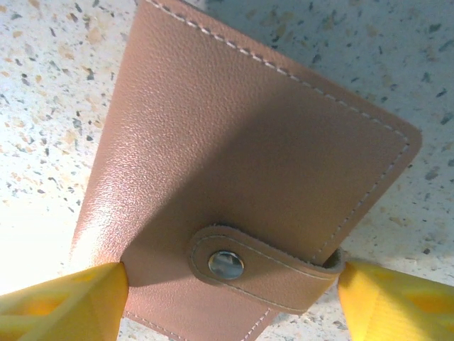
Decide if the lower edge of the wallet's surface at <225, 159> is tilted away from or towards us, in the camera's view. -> away
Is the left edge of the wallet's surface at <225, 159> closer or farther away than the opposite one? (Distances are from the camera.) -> farther away
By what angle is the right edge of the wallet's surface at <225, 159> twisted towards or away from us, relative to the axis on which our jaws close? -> 8° towards
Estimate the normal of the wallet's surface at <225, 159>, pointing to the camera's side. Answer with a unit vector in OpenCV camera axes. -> [-0.15, 0.38, -0.91]
